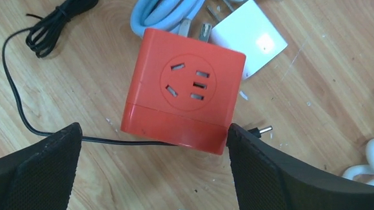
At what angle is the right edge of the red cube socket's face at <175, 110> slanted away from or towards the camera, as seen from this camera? 8° away from the camera
